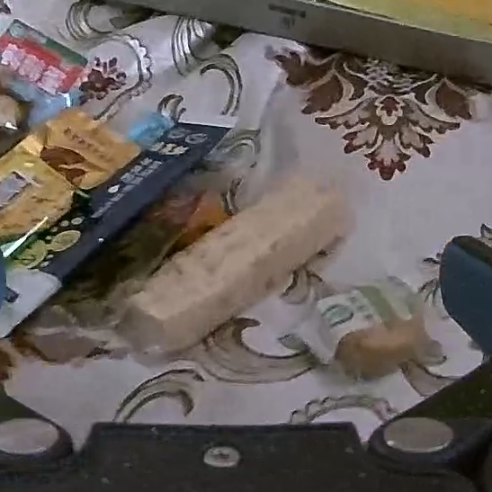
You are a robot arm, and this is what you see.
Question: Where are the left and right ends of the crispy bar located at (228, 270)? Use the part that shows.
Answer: (117, 351) and (337, 185)

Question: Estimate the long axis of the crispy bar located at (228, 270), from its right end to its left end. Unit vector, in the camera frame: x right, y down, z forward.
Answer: [-0.67, 0.51, -0.54]

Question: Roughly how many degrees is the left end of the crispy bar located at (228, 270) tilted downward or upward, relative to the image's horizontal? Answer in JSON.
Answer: {"direction": "down", "degrees": 37}

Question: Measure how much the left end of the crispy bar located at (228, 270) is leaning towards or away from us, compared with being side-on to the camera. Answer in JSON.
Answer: {"direction": "towards", "degrees": 32}

